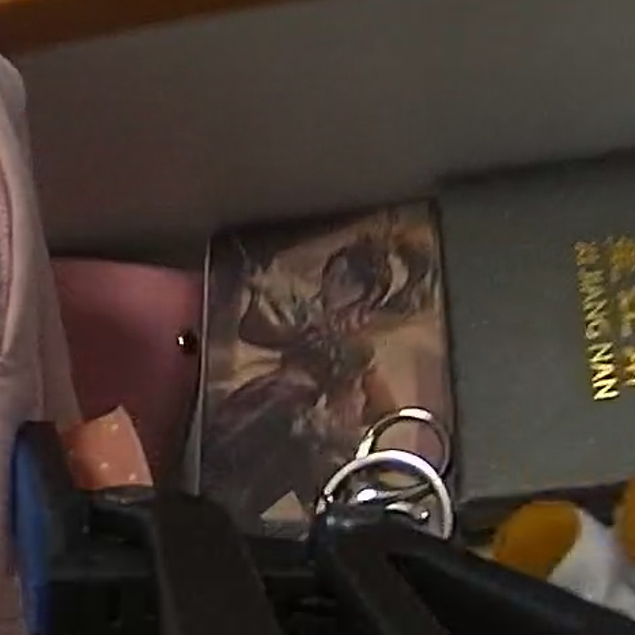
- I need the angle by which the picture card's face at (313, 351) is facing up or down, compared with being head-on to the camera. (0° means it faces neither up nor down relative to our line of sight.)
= up by 21°
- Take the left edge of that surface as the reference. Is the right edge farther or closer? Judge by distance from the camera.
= closer
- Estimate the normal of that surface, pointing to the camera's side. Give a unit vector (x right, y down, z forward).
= x=-0.20, y=-0.38, z=-0.90
